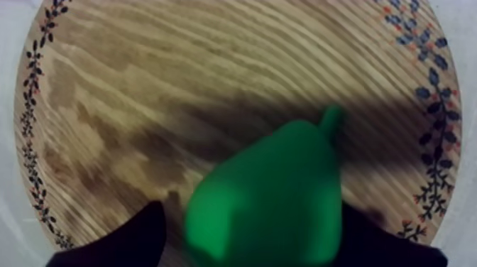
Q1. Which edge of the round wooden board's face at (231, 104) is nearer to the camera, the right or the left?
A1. Right.

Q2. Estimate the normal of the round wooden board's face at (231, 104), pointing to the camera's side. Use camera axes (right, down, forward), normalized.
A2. [-0.26, 0.14, -0.96]

